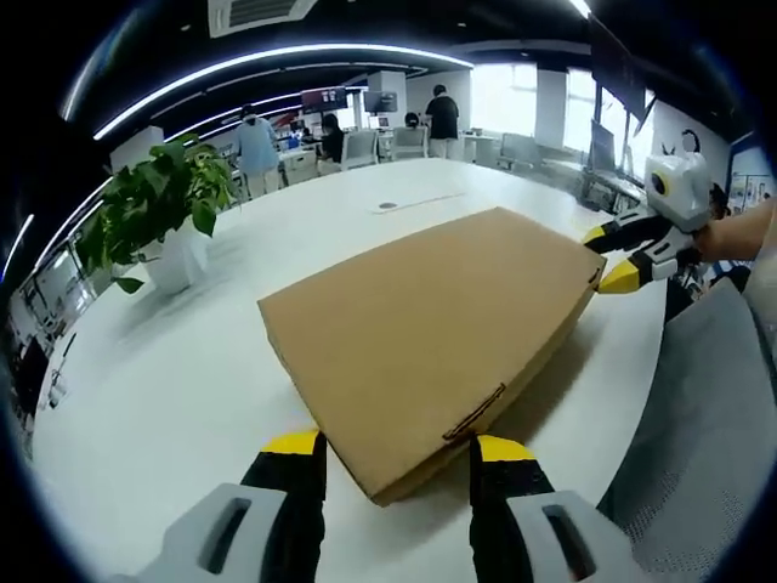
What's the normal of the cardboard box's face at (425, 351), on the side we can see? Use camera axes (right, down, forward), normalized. [-0.07, -0.78, -0.62]
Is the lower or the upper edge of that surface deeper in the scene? Upper.
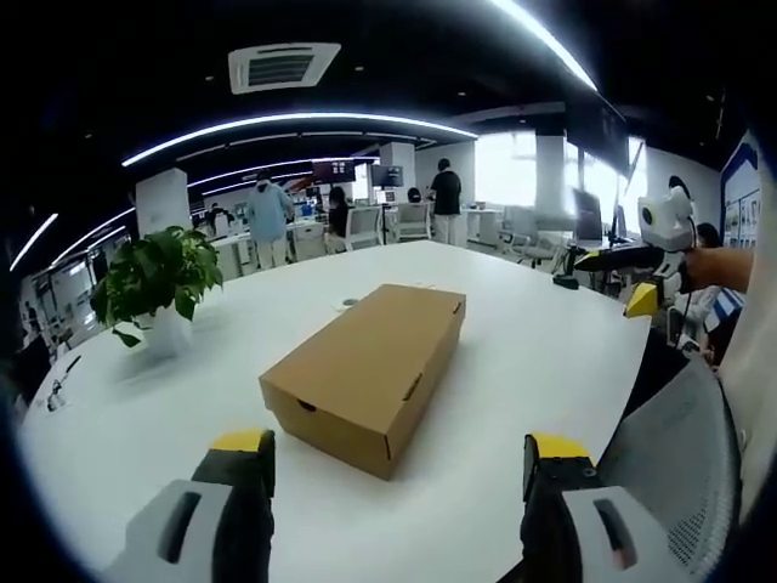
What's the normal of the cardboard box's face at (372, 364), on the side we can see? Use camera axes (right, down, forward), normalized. [-0.05, -0.93, -0.37]
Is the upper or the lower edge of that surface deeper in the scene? Upper.
